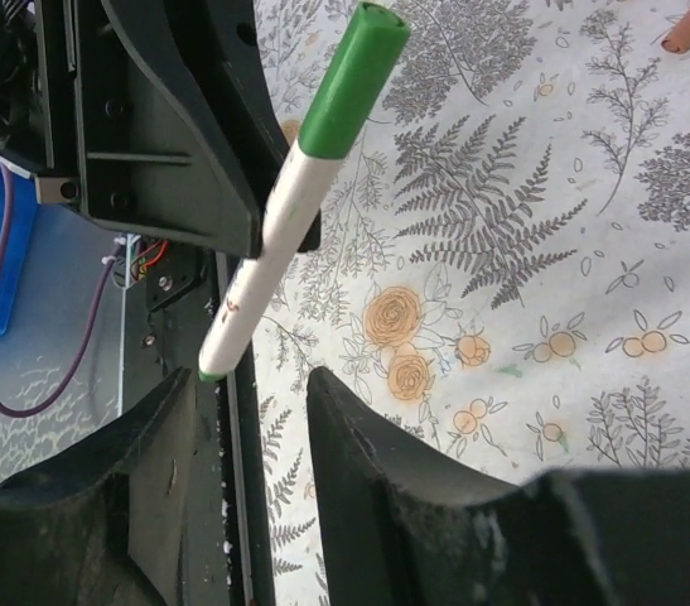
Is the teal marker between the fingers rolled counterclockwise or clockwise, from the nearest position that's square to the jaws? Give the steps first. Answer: Ends: upper <388, 10>; lower <208, 382>
Axis, lower to upper (right, down, forward): (0.43, -0.66, -0.62)
Fingers: (-0.10, -0.76, 0.64)
Result: CW.
